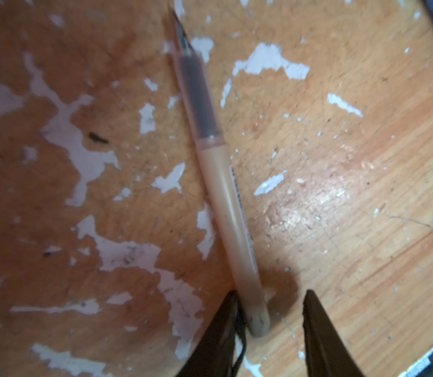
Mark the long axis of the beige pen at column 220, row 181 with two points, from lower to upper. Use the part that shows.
column 264, row 335 and column 173, row 11
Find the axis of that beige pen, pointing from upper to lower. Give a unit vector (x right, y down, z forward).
x=0.29, y=0.95, z=0.13
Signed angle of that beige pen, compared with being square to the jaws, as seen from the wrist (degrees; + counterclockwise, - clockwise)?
15
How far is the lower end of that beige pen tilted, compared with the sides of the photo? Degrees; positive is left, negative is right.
-16
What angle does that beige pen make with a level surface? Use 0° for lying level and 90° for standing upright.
2°
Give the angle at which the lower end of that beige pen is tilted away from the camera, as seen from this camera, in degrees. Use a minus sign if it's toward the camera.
10
